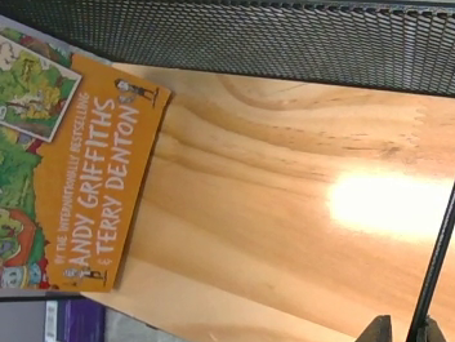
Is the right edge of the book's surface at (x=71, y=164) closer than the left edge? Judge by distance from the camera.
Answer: nope
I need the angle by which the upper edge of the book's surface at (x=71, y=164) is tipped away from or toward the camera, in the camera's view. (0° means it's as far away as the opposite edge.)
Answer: 18 degrees toward
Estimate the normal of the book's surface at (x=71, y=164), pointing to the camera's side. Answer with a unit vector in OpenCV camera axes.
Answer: x=0.46, y=0.31, z=-0.83
